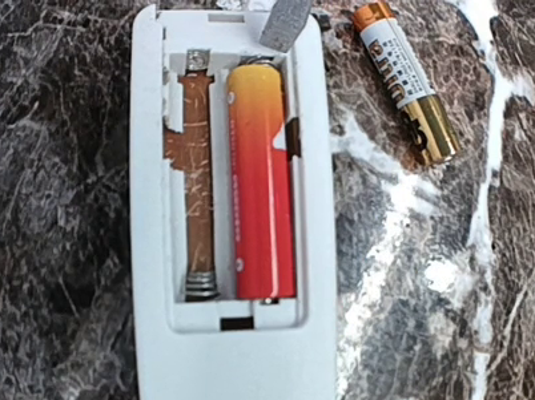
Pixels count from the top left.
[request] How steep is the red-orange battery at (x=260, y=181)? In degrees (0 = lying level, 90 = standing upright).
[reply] 2°.
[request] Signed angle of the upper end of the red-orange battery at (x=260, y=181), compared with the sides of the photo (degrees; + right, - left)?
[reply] -4
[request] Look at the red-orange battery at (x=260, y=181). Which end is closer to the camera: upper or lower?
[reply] The lower end.
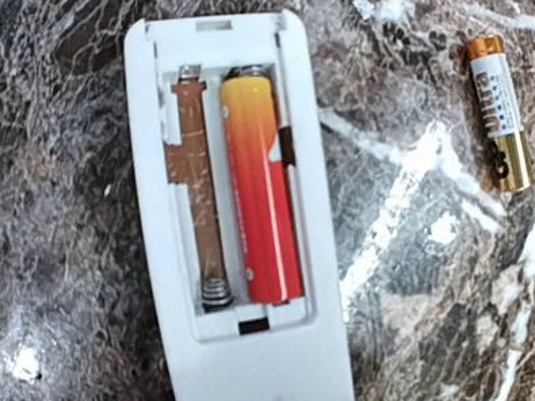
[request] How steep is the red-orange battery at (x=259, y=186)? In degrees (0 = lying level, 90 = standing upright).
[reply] 1°.
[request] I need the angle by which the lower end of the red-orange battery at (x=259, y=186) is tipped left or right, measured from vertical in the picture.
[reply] Right by 9°.
